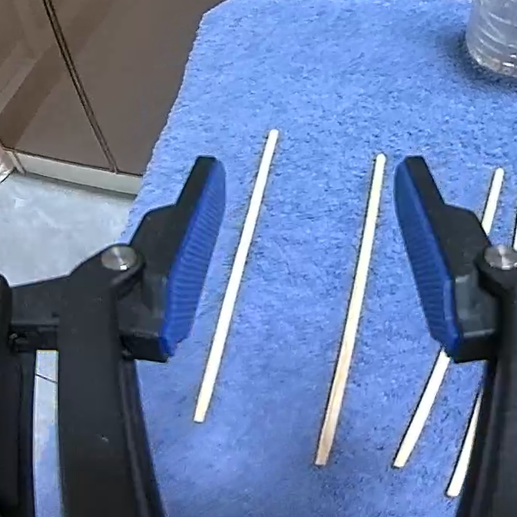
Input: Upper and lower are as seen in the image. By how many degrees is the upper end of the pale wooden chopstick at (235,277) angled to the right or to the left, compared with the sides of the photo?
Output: Right by 15 degrees.
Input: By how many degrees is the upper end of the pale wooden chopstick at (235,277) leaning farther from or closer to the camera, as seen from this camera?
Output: Farther by 23 degrees.
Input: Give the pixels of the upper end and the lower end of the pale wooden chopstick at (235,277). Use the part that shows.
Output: (274,129) and (198,422)
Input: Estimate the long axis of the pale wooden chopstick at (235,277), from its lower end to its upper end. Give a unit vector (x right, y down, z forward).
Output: (0.21, -0.89, 0.40)
